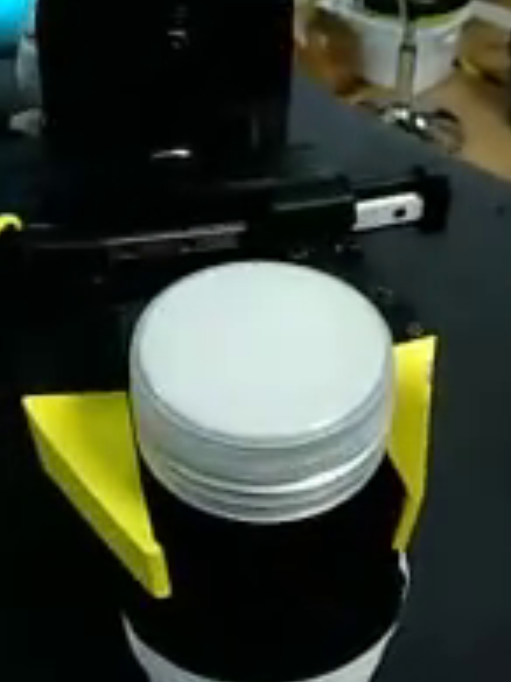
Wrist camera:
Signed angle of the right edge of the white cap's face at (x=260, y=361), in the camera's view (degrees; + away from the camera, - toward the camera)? -1
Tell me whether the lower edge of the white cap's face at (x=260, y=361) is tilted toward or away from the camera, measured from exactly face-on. toward the camera
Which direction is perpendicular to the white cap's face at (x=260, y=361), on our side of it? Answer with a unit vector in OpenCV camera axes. [-0.01, -0.60, -0.80]
